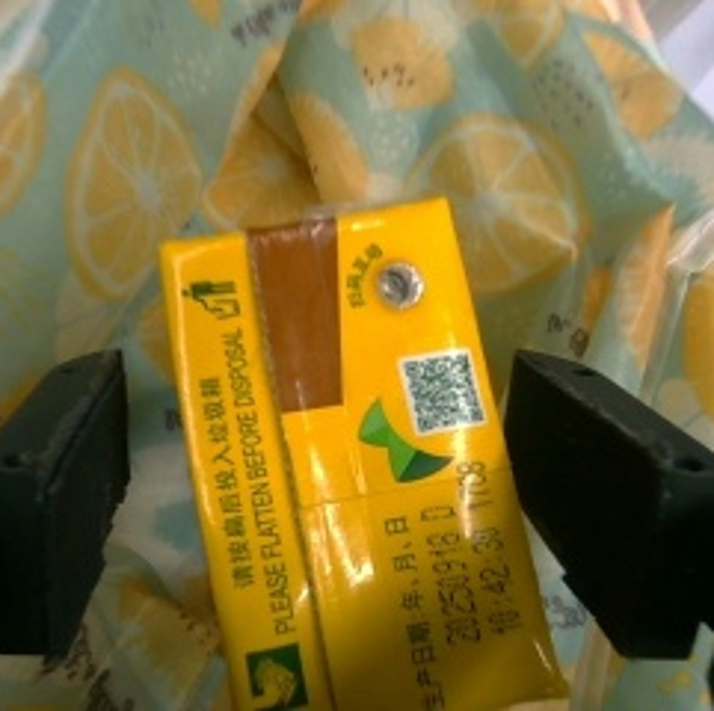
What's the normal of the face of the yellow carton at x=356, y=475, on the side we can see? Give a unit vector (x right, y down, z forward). [0.22, -0.09, -0.97]
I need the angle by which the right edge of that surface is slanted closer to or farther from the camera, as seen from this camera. farther by 13 deg
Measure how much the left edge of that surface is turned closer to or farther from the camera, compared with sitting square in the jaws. closer by 4 deg
